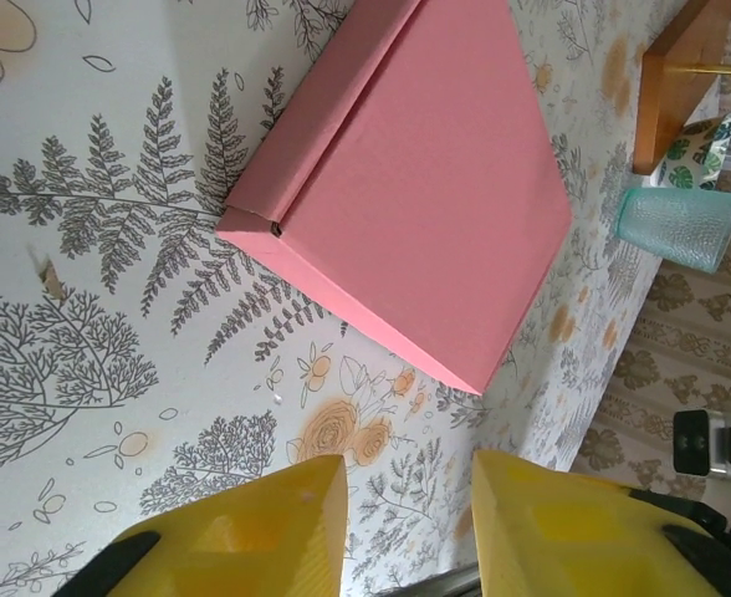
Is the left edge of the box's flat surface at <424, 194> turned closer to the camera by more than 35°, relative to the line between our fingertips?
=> yes
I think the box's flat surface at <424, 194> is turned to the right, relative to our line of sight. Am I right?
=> yes
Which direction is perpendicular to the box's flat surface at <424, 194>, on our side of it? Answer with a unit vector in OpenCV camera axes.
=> x=0.71, y=0.30, z=-0.64
